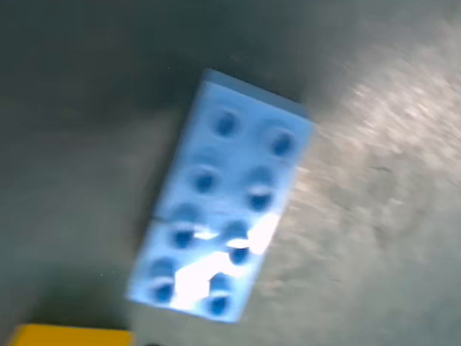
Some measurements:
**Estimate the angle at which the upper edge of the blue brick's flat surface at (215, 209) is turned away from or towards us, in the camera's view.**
24° towards

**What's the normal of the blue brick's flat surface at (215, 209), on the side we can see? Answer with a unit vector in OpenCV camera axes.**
(0.03, 0.35, -0.94)

